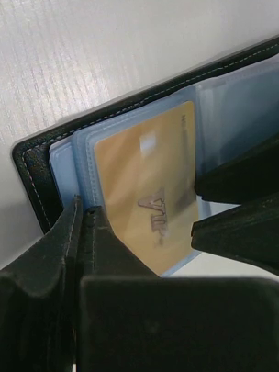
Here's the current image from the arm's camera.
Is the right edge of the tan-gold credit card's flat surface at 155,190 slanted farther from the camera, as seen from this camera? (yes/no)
yes
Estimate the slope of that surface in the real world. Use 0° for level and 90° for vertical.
4°
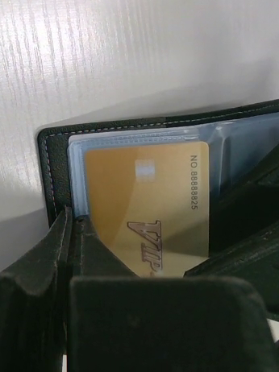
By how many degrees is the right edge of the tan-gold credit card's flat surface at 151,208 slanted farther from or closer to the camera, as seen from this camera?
farther from the camera by 10°
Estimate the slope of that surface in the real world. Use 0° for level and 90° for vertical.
31°
